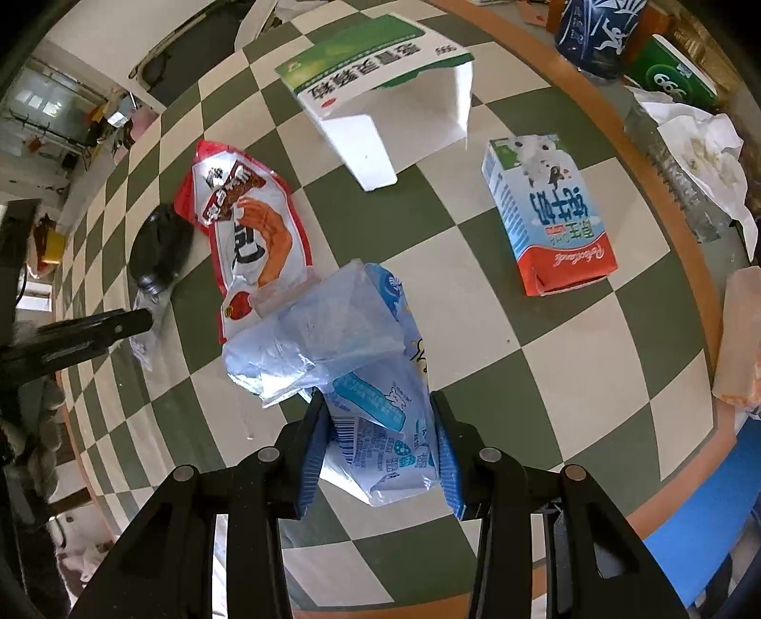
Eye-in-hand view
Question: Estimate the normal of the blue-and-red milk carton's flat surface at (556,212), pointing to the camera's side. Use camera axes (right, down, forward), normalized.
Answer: (-0.22, -0.08, -0.97)

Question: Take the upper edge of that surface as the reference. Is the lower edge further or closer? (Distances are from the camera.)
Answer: closer

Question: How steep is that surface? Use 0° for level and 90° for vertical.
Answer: 2 deg

